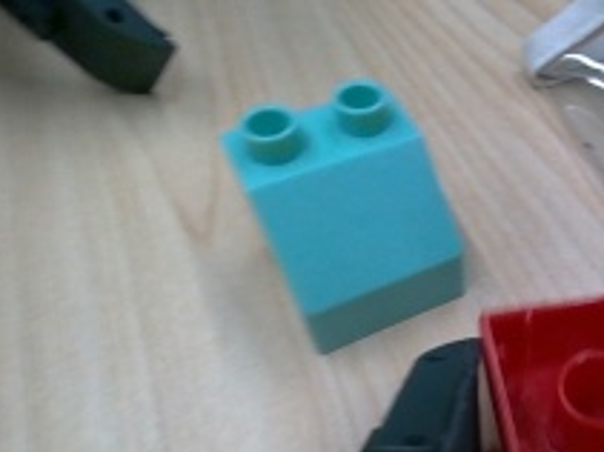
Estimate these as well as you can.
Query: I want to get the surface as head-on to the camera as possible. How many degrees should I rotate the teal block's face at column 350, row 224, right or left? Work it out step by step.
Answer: Normal (right, down, forward): (0.04, -0.04, -1.00)
Result: Turn it 6 degrees left
